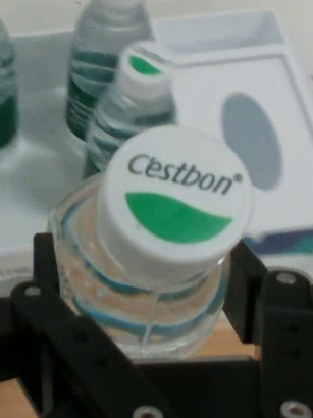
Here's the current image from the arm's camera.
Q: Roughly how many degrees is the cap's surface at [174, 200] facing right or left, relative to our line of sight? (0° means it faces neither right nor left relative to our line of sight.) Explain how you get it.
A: Normal (right, down, forward): x=0.12, y=-0.45, z=-0.89
Result: right by 10°
